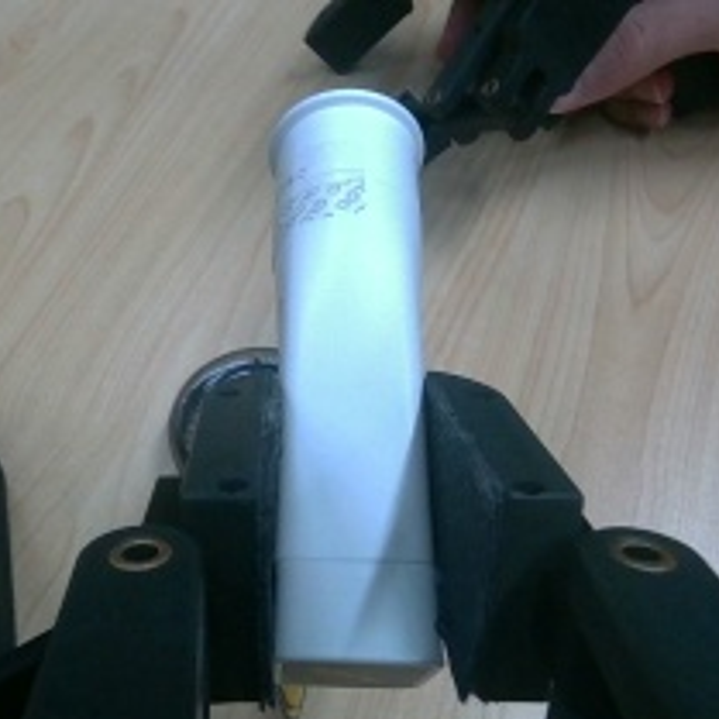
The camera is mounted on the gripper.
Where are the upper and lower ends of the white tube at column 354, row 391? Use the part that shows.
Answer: column 350, row 90 and column 356, row 685
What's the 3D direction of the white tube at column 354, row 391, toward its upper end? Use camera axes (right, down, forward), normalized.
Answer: [-0.02, -0.88, 0.48]
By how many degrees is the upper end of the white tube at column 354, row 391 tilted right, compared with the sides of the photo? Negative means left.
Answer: -1
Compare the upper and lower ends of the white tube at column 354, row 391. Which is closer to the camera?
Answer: Lower.
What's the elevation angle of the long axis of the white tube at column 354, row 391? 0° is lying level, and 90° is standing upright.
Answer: 7°.
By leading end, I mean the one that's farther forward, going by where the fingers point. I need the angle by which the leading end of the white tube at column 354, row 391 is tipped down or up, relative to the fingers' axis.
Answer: Up by 48°.
